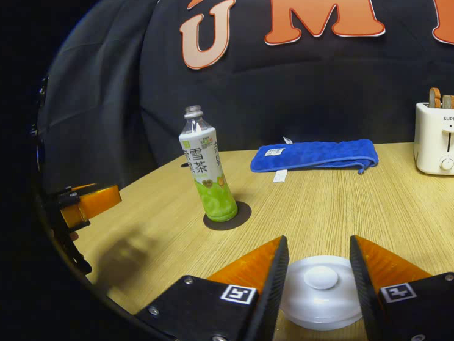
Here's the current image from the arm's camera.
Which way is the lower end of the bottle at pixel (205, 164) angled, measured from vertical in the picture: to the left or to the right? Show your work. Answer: Ends: lower (226, 221); upper (193, 105)
Result: right
